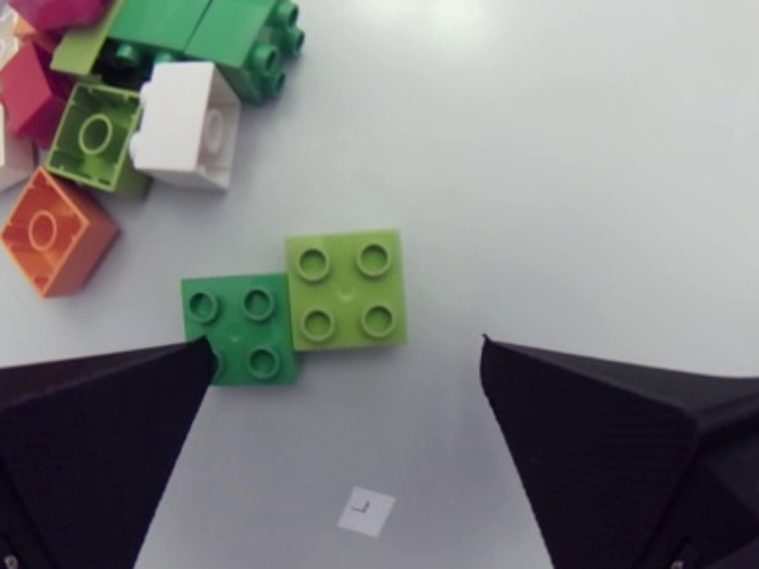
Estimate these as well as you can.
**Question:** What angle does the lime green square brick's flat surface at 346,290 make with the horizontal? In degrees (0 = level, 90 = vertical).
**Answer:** 1 degree

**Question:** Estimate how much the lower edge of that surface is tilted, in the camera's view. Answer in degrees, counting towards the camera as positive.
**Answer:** -3

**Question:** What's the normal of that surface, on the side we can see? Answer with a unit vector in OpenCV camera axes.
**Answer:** (0.02, 0.04, -1.00)

